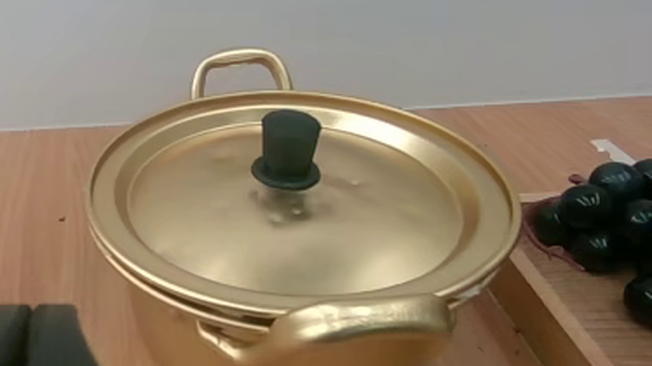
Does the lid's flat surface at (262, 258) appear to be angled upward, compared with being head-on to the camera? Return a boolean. true
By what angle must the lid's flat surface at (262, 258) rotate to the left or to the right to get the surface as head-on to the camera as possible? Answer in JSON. {"turn": "left", "degrees": 5}
